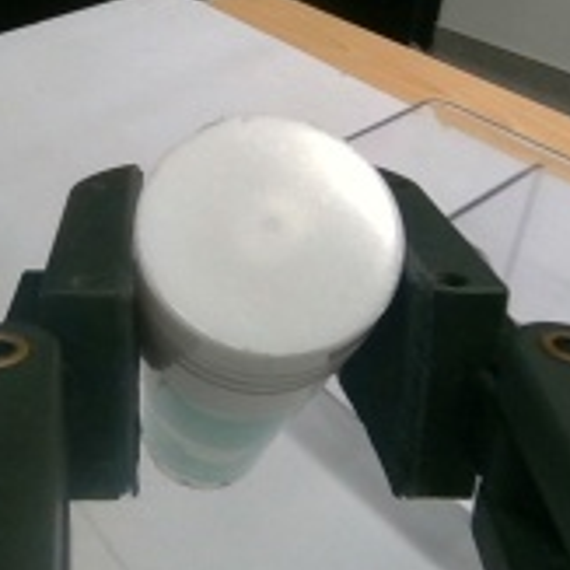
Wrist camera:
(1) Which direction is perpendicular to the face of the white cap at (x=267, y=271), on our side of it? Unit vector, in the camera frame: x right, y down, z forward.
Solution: x=0.11, y=-0.34, z=-0.94
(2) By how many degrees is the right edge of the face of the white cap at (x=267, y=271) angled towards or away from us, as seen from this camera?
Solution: away from us by 5°
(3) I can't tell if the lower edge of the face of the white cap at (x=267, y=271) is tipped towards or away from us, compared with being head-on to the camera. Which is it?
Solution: towards us
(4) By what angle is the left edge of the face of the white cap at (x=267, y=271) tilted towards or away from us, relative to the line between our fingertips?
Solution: away from us by 2°
